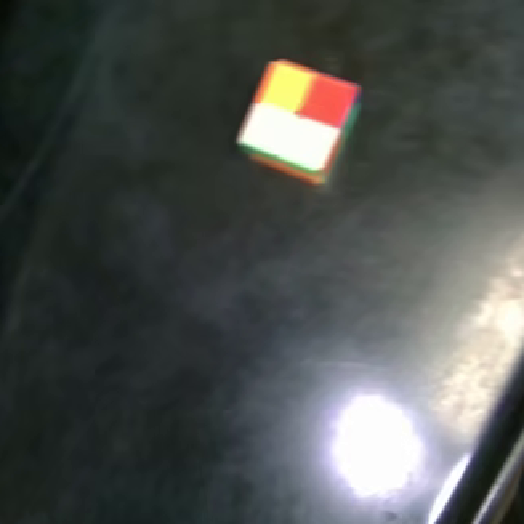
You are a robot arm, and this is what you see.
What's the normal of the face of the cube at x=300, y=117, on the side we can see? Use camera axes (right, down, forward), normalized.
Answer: (-0.12, -0.01, -0.99)
